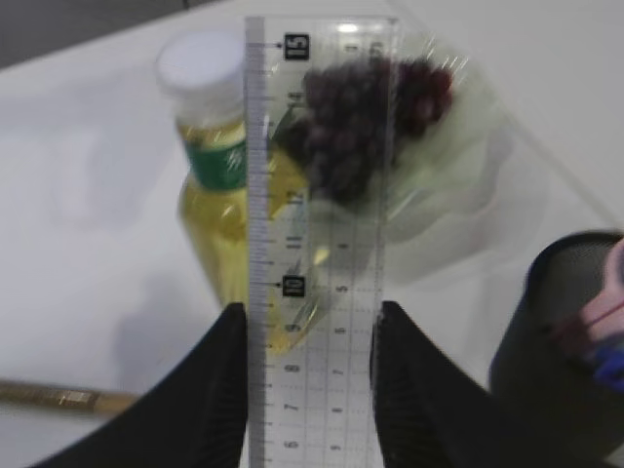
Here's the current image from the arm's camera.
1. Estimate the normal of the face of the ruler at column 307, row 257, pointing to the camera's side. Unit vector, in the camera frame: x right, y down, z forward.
(-0.02, 0.22, -0.97)
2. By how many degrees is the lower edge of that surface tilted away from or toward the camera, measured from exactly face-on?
Away by 16°
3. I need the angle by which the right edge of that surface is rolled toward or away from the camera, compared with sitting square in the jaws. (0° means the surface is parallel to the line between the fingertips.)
Toward by 3°
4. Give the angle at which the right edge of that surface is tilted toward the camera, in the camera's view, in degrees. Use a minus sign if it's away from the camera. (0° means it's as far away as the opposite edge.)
2
